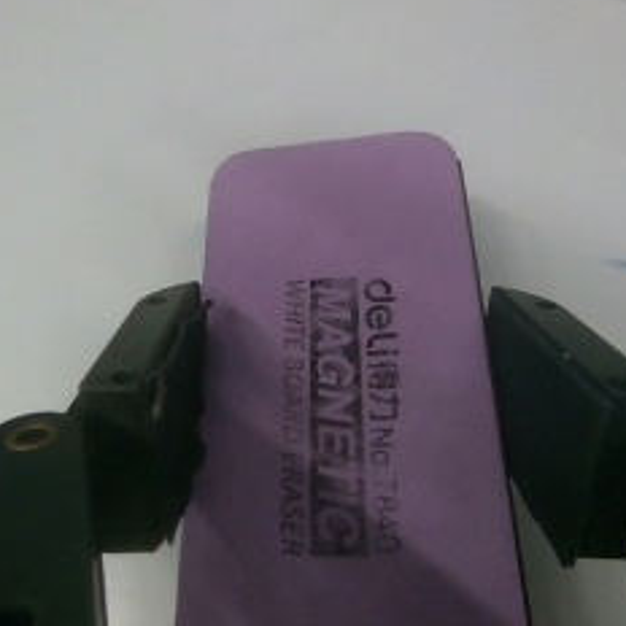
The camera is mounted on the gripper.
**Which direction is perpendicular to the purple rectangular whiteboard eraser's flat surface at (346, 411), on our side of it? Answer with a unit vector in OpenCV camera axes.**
x=-0.12, y=-0.38, z=-0.92

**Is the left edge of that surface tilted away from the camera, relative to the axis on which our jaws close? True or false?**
true

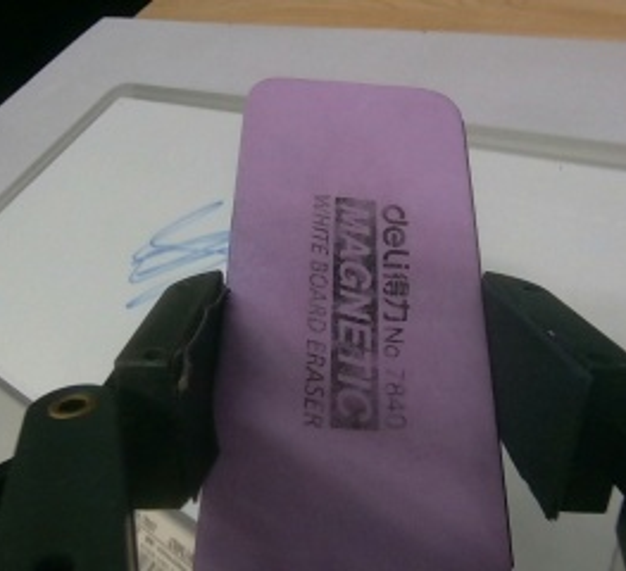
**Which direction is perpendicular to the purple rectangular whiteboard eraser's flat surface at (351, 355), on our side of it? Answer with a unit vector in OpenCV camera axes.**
x=0.03, y=-0.38, z=-0.93

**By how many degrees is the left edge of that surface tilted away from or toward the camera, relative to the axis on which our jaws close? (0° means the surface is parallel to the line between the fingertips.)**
0 degrees

